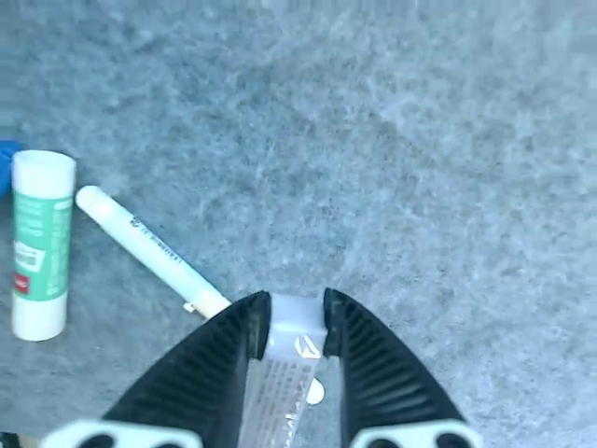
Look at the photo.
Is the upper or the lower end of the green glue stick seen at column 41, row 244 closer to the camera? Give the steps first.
Ends: upper column 43, row 150; lower column 39, row 341
Axis, lower to upper (right, down, forward): [0.25, -0.89, -0.38]
Result: the upper end
